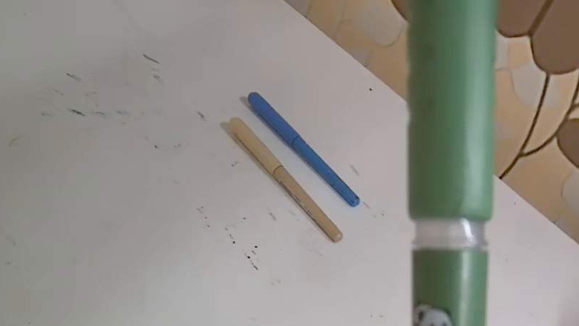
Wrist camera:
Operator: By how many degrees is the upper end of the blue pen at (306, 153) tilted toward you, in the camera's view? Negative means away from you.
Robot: -24
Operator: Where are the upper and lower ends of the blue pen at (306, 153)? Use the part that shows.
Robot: (248, 95) and (358, 205)
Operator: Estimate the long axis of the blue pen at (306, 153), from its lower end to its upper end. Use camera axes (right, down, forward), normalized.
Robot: (-0.67, -0.62, 0.41)
